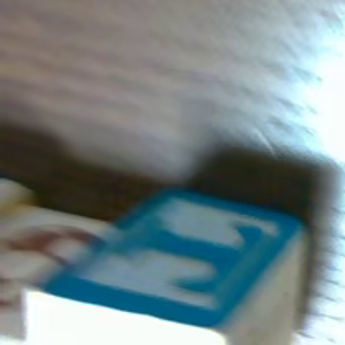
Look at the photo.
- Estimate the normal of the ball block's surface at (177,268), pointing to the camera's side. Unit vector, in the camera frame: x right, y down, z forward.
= x=0.03, y=-0.86, z=-0.50
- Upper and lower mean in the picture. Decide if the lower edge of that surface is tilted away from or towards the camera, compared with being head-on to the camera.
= towards the camera
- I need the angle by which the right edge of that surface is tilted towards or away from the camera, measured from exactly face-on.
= away from the camera by 1 degree
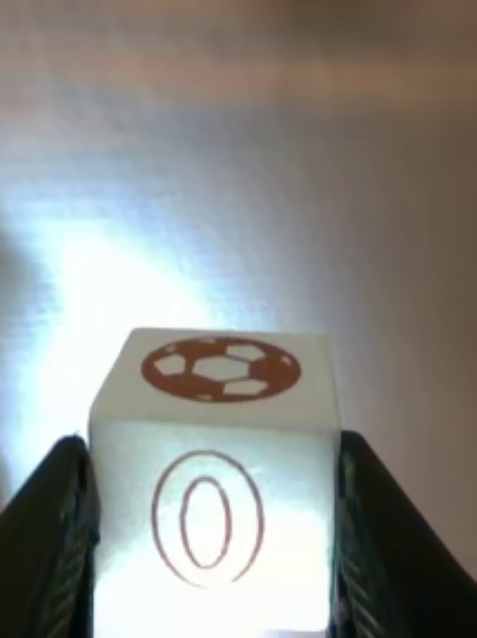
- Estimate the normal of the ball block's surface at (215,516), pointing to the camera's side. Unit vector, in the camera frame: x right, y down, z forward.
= x=-0.06, y=0.25, z=-0.97
